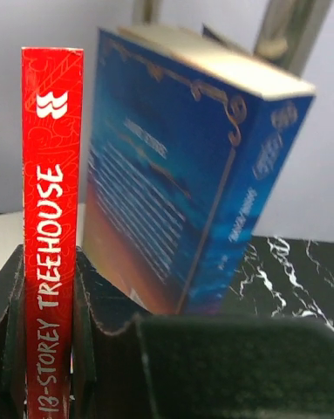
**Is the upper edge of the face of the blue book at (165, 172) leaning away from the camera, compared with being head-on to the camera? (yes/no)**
No.

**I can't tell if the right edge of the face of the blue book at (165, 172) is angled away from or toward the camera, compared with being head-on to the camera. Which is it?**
Toward the camera.

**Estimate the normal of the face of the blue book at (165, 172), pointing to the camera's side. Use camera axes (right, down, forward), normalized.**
x=-0.82, y=0.19, z=-0.54

